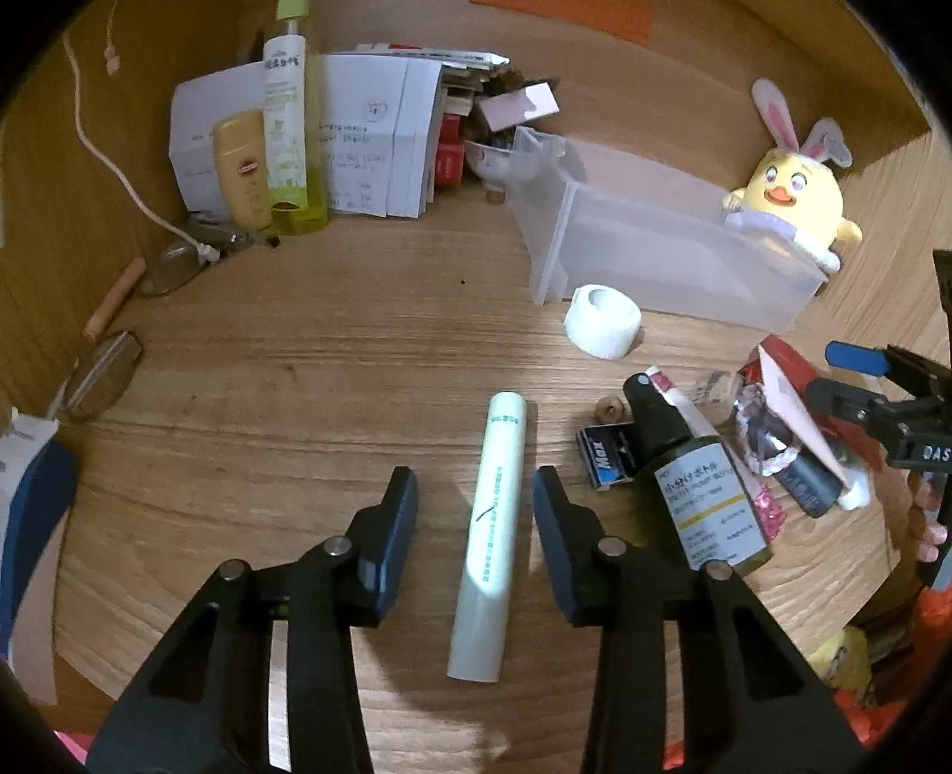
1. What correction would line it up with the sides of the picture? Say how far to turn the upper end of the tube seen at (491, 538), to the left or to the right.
turn it to the left by 7 degrees
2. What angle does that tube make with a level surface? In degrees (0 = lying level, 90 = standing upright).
2 degrees
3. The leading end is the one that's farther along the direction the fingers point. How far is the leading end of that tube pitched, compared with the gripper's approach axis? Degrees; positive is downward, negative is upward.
-35
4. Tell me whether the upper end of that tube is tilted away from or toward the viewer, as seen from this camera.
away from the viewer
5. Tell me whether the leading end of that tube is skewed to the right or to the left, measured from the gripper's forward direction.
to the right
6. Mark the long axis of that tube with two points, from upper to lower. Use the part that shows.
(507, 392) and (472, 681)
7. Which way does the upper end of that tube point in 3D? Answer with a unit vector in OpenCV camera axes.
x=0.13, y=-0.77, z=0.62
